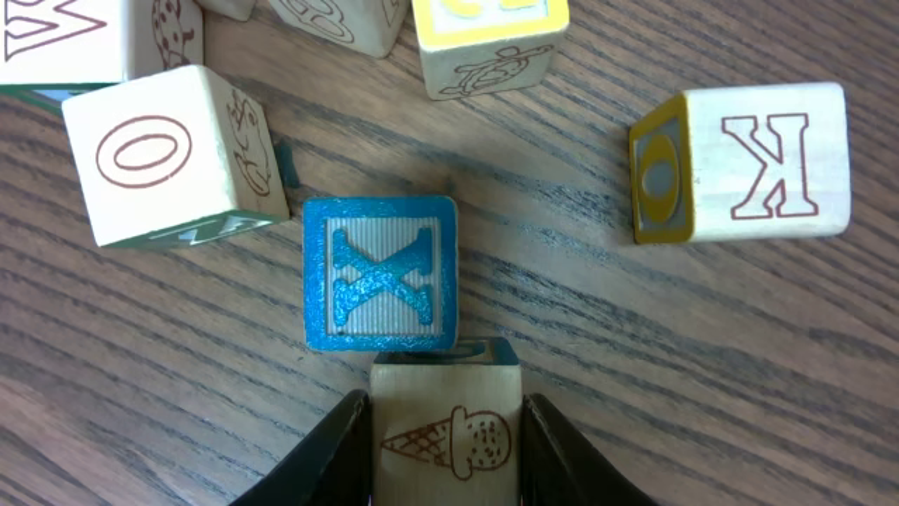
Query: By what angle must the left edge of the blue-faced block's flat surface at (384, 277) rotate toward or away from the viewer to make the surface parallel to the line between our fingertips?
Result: Turn it 1° toward the viewer
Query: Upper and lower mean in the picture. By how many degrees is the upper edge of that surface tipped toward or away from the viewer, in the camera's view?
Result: 4° toward
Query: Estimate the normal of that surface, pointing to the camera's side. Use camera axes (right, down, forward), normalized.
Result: (-0.01, 0.01, -1.00)
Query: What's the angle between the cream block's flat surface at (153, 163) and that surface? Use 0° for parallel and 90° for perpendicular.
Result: 2°
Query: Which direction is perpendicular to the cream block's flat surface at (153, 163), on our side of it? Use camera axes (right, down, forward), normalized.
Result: (0.03, 0.02, -1.00)
